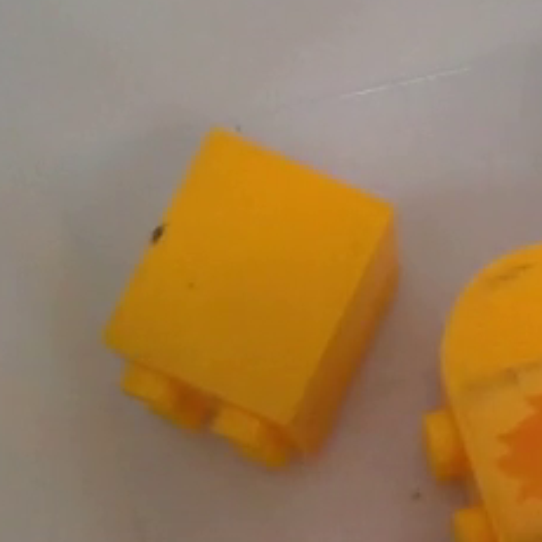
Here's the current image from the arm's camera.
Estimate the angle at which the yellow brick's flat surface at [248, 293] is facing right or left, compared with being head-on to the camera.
Left by 10 degrees
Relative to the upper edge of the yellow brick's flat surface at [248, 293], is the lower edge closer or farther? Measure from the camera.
Closer
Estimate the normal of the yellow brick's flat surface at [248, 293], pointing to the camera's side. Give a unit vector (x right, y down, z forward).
[-0.13, -0.33, -0.93]
